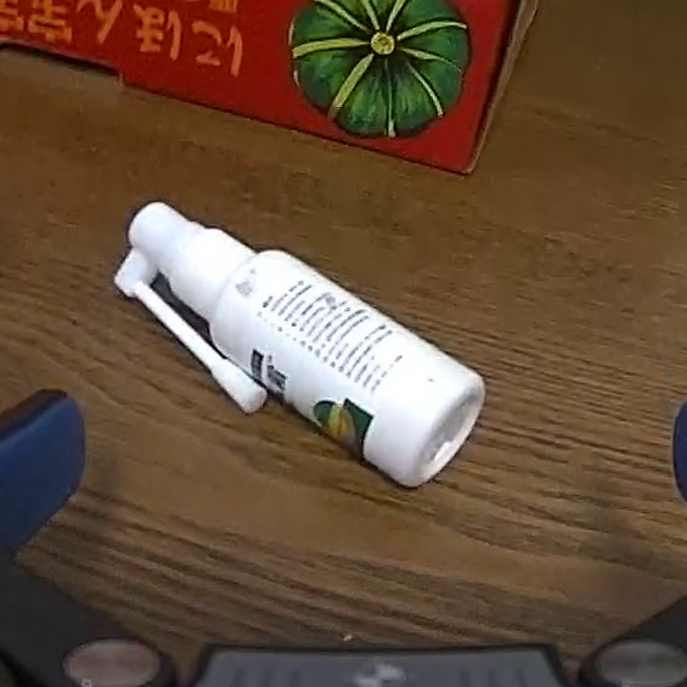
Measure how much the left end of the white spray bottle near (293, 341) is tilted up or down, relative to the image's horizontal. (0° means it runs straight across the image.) 31° up
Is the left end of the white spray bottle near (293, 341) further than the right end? yes
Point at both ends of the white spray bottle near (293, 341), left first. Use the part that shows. (123, 235) and (466, 441)
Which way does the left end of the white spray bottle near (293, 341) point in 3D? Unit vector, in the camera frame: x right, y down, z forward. x=-0.75, y=-0.43, z=0.49
